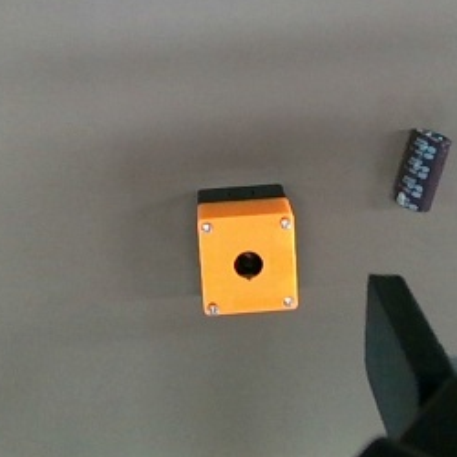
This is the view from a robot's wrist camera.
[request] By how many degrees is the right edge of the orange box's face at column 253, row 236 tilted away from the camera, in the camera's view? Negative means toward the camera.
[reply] 7
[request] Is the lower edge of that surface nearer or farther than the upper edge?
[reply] Farther
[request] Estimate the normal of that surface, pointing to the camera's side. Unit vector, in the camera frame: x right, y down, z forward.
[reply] x=0.07, y=0.44, z=-0.90
